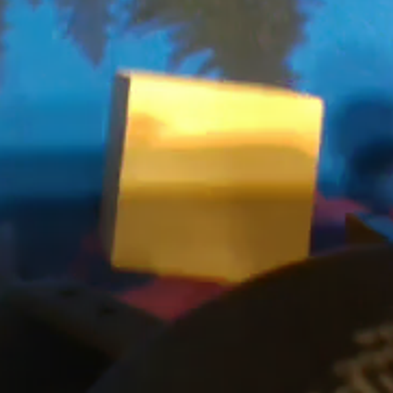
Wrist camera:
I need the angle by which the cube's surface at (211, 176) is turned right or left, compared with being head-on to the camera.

11° right

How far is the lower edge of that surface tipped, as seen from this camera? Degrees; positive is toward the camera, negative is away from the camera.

-7

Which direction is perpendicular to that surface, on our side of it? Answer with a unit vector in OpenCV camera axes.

x=0.17, y=0.15, z=-0.98

